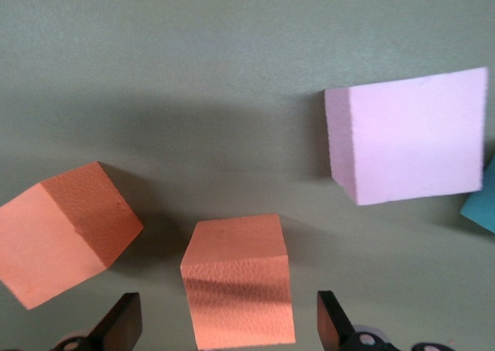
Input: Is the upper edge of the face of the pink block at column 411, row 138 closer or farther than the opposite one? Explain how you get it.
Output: Normal (right, down, forward): [-0.05, 0.24, -0.97]
Result: Closer
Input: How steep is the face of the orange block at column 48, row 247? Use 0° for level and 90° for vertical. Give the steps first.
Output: Normal (right, down, forward): [-0.04, 0.23, -0.97]
Up: [-0.04, 0.25, -0.97]
Result: 1°
